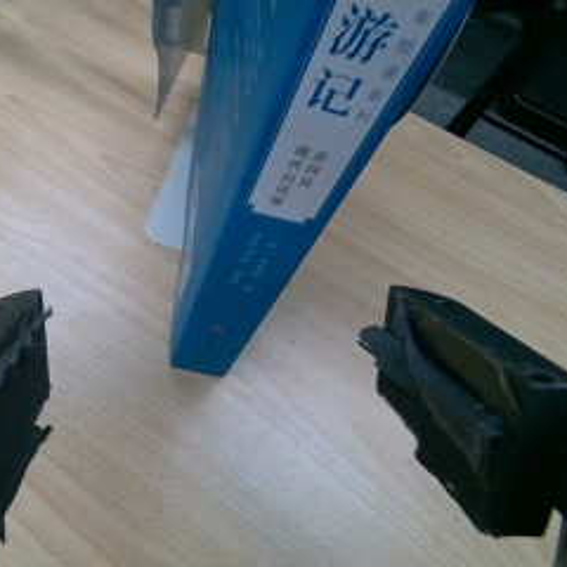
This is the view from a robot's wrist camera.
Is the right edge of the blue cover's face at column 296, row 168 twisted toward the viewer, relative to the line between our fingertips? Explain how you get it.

Normal (right, down, forward): [-0.07, 0.83, -0.56]
Line between the fingertips: [0.98, 0.01, 0.22]
Result: Yes

